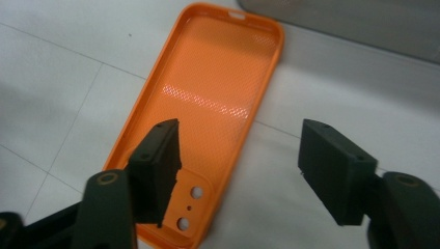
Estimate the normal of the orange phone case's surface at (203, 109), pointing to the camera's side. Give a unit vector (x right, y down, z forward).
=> [-0.19, -0.18, -0.97]
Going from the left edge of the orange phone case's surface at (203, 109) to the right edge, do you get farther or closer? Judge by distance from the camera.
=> Closer
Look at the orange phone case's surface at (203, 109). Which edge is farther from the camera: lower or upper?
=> The upper edge
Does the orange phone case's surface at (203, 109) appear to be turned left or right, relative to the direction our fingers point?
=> Left
